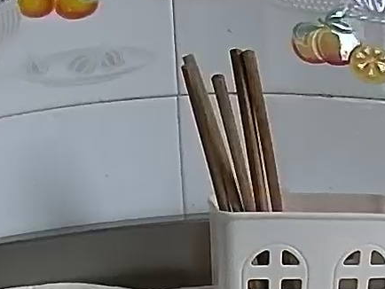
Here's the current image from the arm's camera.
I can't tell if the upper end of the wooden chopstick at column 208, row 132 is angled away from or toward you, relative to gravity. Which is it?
Toward
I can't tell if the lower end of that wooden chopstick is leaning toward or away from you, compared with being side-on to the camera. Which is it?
Away
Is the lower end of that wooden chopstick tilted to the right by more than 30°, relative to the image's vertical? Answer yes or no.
No
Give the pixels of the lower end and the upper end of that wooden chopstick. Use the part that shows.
column 231, row 211 and column 185, row 55
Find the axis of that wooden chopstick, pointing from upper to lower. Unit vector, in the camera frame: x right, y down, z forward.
(0.27, 0.92, 0.29)
